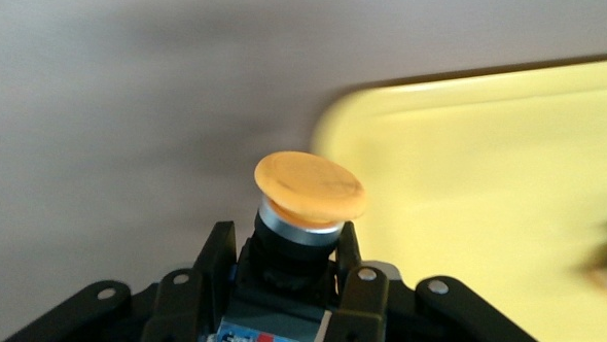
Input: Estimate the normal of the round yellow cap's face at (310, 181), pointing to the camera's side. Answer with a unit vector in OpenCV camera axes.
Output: (0.19, -0.83, -0.52)
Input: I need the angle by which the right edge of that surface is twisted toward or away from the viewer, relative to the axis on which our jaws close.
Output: 12 deg away from the viewer
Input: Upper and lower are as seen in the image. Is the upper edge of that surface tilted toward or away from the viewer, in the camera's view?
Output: away from the viewer
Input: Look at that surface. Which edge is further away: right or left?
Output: the right edge
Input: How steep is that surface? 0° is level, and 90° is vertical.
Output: 85 deg
